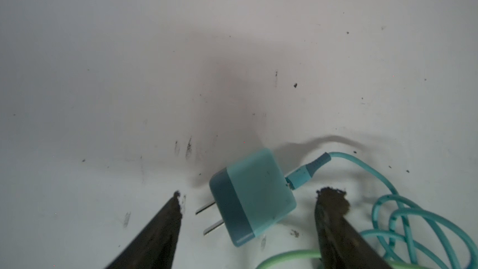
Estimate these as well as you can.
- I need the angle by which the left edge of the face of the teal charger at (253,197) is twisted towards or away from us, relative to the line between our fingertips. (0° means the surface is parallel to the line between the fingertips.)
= 6° towards us
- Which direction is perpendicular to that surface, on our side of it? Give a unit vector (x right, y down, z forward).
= (0.07, -0.06, -1.00)
